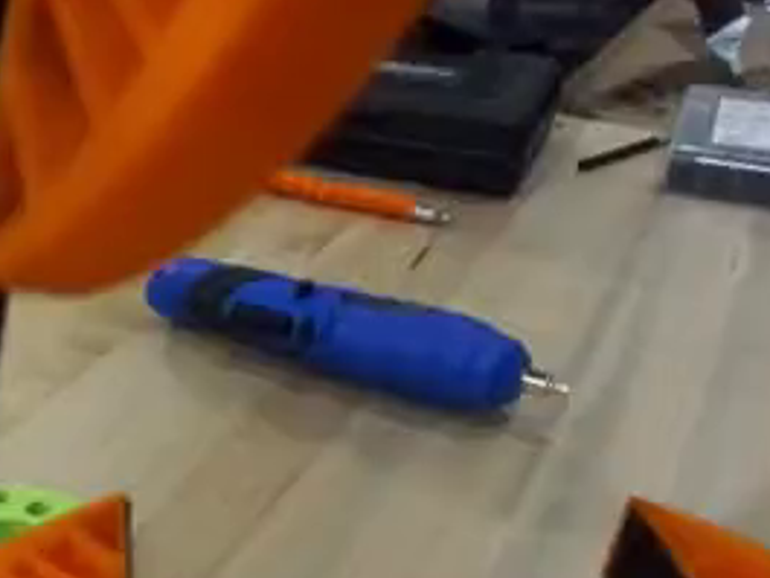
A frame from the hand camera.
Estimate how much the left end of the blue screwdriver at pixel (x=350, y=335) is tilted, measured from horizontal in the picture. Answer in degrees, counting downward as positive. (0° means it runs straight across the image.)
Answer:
-16
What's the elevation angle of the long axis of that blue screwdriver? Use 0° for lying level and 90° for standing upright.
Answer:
1°
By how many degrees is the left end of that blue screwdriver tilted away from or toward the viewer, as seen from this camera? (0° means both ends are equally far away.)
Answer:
away from the viewer by 21°
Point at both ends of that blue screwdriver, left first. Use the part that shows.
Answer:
(x=149, y=276) and (x=566, y=398)
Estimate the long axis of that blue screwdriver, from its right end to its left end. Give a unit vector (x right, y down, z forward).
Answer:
[-0.91, -0.26, 0.32]
